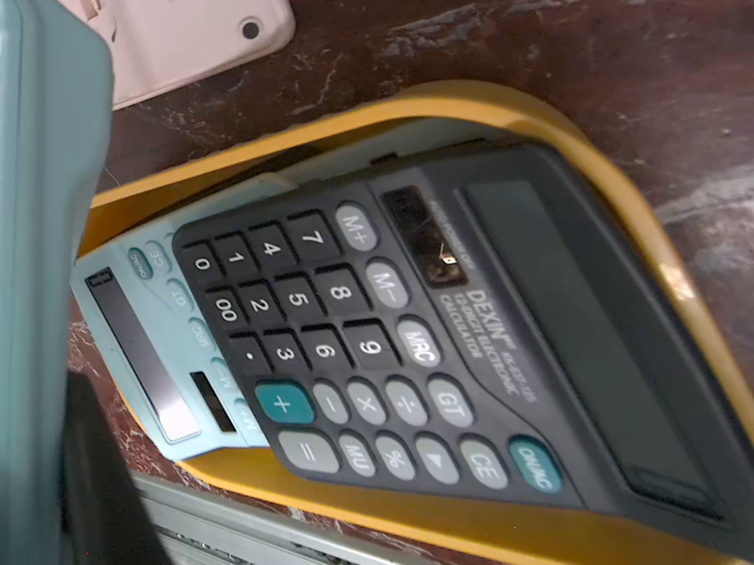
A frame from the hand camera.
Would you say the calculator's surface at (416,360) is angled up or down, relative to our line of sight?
down

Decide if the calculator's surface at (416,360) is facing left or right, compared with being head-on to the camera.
left

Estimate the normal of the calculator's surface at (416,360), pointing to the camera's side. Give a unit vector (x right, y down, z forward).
[-0.18, 0.49, -0.85]

